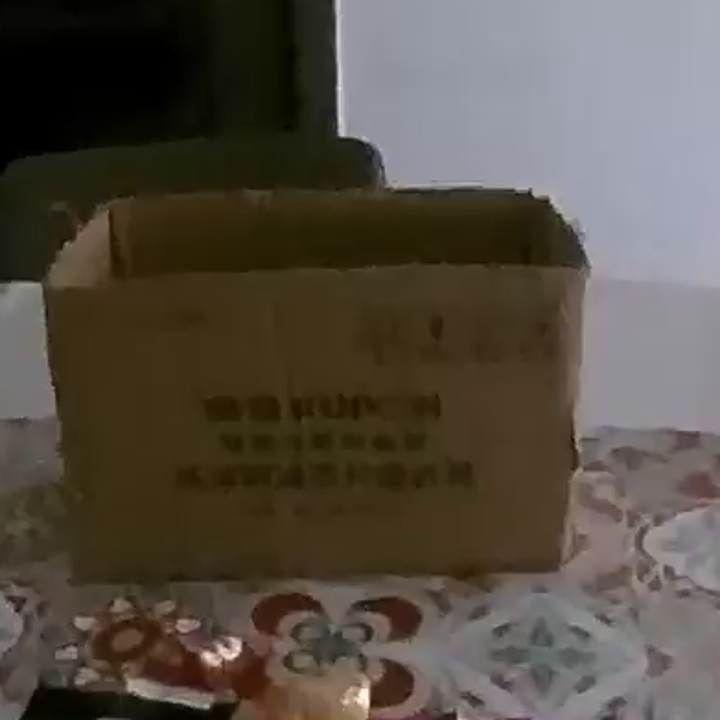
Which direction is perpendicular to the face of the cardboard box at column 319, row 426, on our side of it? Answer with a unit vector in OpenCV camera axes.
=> [-0.01, 0.39, -0.92]
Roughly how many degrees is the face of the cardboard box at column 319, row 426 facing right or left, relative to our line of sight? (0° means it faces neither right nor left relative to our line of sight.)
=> Left by 2°.
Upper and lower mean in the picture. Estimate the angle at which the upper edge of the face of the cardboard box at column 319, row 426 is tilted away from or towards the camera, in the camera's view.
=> Towards by 26°.
